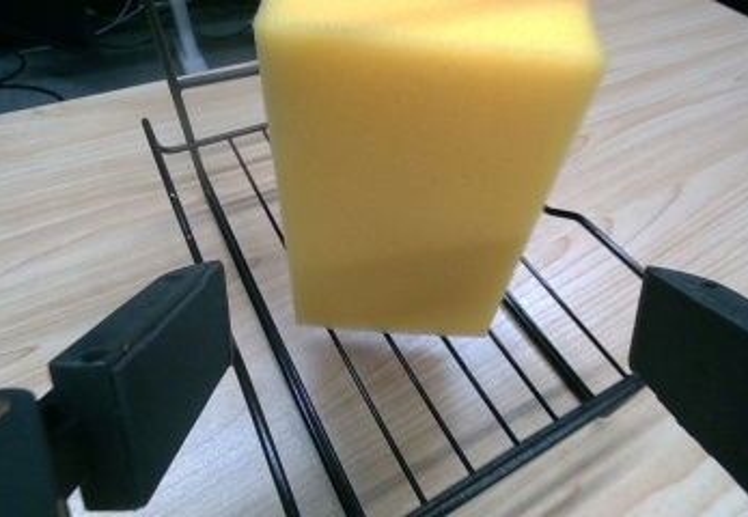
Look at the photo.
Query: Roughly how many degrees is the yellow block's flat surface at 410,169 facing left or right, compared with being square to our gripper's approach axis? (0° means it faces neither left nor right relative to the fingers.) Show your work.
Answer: Normal (right, down, forward): (-0.03, 0.76, -0.65)
Fingers: (0.02, -0.30, 0.95)
Result: Left by 1°.
